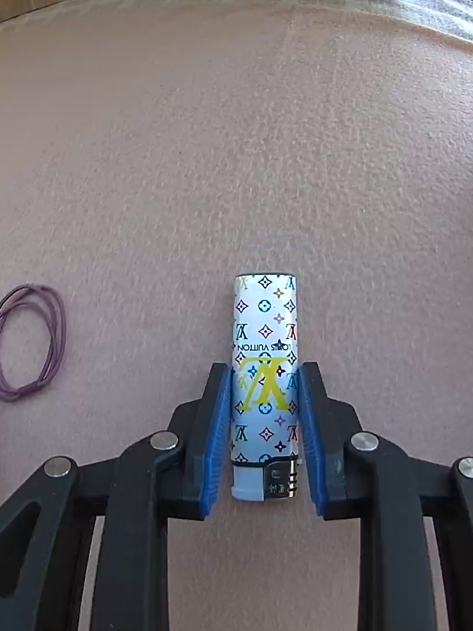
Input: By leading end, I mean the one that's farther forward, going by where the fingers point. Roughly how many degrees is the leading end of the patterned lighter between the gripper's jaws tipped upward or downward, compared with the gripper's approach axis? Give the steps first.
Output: Ends: upper (261, 273); lower (269, 500)
Axis, lower to upper (right, down, forward): [-0.02, -0.97, 0.23]
Fingers: [0.07, -0.34, 0.94]
Result: up by 57°
